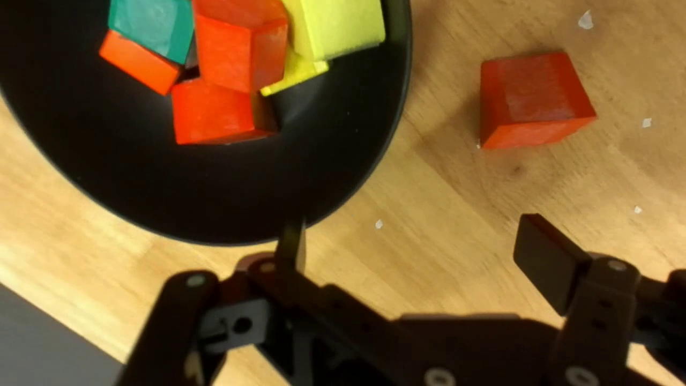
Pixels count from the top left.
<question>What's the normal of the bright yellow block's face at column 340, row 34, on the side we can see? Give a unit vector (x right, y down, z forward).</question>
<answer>(0.14, 0.39, -0.91)</answer>
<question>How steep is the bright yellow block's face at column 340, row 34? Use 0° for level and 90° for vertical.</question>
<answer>15°</answer>
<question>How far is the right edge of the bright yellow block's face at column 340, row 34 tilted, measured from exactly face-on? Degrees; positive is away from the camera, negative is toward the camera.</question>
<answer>8</answer>
